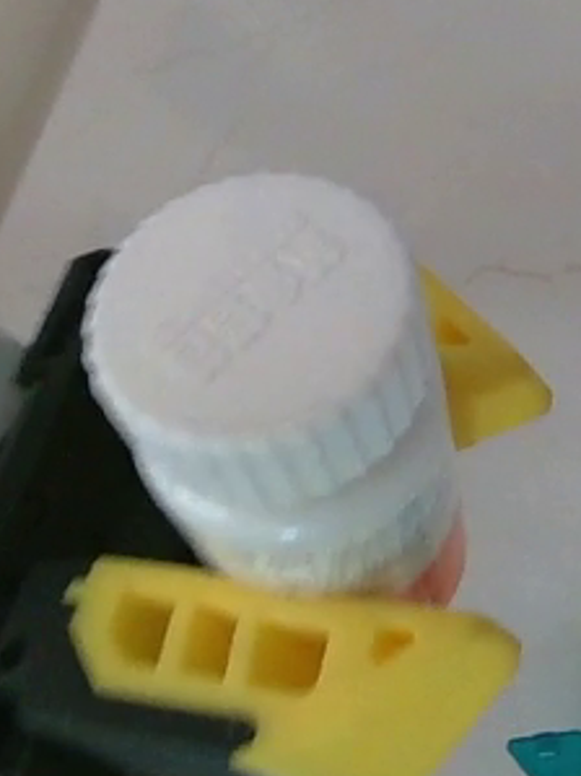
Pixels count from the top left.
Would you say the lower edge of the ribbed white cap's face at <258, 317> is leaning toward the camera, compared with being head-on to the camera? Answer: Yes.
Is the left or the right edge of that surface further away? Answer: The left edge.
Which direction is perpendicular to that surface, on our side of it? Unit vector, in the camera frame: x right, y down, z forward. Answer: (-0.16, -0.46, -0.87)
